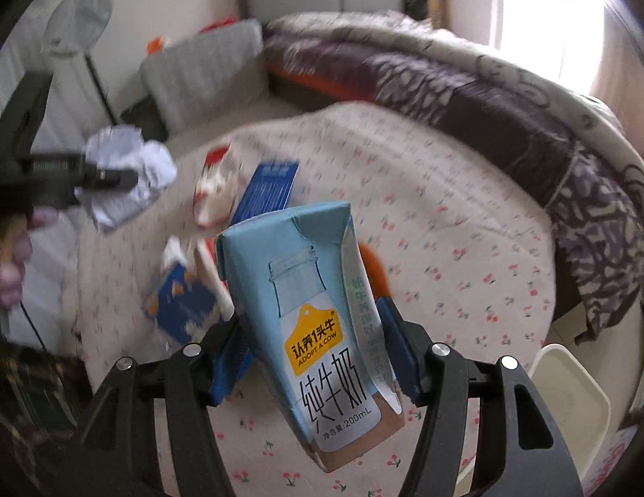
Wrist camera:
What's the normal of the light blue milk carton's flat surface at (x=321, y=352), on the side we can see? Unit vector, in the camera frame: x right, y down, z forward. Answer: x=0.48, y=-0.18, z=-0.86
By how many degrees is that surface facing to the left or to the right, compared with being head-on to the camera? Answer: to the right by 30 degrees
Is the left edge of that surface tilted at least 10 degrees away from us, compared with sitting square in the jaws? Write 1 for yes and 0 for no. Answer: 0
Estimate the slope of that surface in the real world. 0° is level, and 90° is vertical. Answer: 41 degrees
